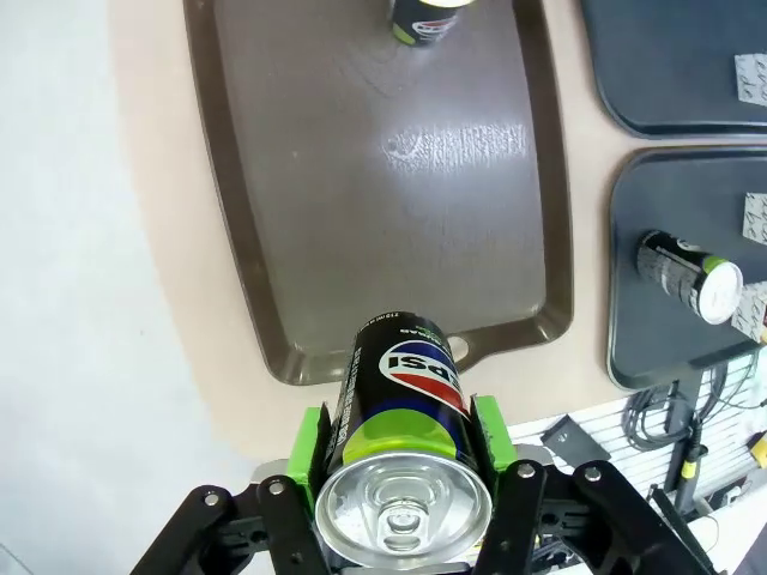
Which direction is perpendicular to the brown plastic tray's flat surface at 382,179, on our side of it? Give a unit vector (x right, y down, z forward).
[0.03, 0.34, -0.94]

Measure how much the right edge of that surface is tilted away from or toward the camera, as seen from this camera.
Away from the camera by 1 deg

